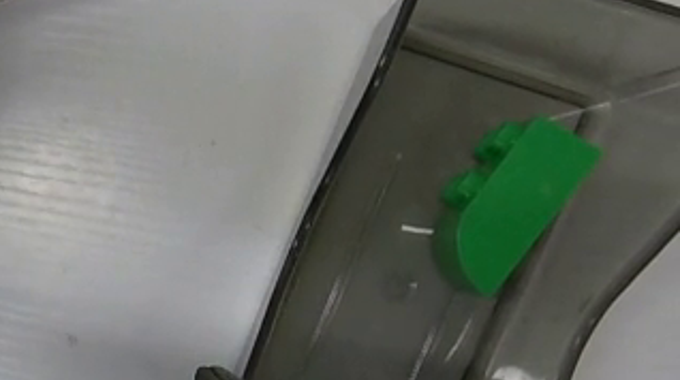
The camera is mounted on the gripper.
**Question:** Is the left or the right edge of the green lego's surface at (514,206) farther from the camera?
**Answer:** right

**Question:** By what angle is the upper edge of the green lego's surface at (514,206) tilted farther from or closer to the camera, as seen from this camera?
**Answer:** 2° farther

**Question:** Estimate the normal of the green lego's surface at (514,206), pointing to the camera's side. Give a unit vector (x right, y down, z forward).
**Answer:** x=0.12, y=-0.05, z=-0.99

